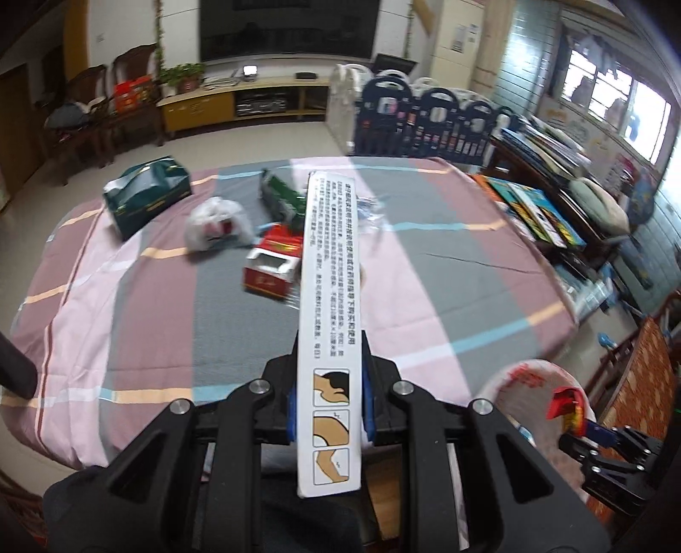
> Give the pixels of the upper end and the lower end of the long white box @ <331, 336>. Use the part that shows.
<334, 172> and <328, 498>
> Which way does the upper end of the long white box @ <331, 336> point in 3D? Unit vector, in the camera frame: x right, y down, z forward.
(0.00, -0.89, 0.45)
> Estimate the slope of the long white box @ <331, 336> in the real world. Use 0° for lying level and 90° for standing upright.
12°
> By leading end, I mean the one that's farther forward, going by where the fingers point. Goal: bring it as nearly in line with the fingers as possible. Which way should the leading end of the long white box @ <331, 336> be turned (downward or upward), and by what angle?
Turn it downward by 47°
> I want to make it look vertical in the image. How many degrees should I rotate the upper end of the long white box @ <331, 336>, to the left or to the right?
Turn it to the left by 1°
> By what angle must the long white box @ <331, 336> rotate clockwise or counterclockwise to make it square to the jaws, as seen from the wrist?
Turn it counterclockwise by 1°
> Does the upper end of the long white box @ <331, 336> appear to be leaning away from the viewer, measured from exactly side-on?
Yes
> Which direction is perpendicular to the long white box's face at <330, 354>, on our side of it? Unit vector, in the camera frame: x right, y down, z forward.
(0.29, -0.44, -0.85)
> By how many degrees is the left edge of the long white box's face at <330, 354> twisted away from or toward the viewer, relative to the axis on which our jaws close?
Toward the viewer by 14°
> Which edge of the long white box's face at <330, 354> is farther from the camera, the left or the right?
The right edge
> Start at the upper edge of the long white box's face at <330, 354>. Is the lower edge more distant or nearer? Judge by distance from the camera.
Nearer
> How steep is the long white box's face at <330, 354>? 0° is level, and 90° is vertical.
15°
